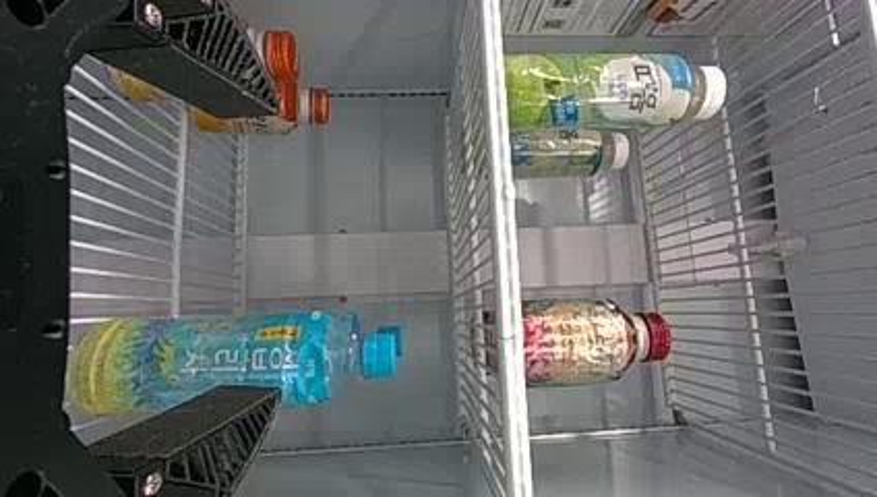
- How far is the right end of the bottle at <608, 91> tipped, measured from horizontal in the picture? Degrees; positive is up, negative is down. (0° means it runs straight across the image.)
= 4
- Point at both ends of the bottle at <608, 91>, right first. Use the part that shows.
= <728, 83> and <505, 97>
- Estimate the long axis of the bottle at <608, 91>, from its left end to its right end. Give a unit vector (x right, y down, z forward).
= x=0.99, y=-0.09, z=0.05
